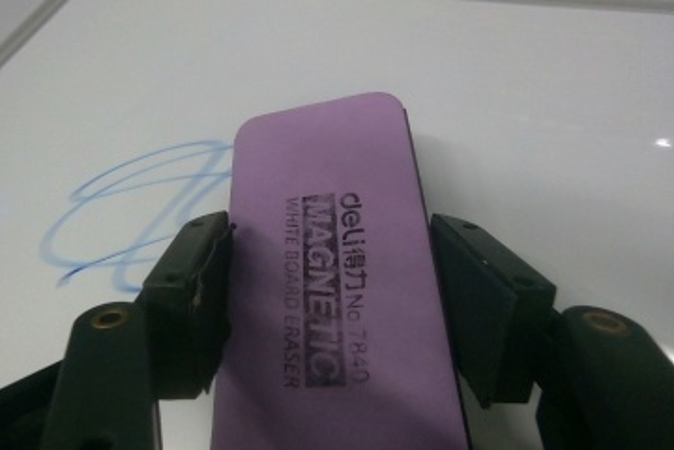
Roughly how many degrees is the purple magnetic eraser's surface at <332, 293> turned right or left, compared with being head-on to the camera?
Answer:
9 degrees left.
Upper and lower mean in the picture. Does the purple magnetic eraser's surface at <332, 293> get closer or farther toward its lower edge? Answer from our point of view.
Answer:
Closer.
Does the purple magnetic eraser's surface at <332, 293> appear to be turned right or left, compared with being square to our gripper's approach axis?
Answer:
Left.
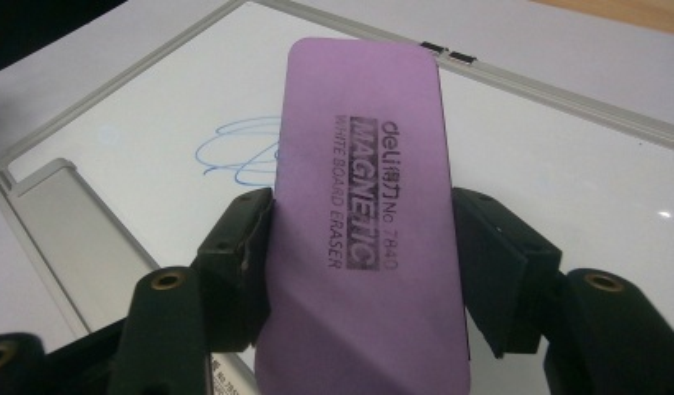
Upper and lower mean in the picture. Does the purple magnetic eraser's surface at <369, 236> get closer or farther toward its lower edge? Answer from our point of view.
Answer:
Closer.
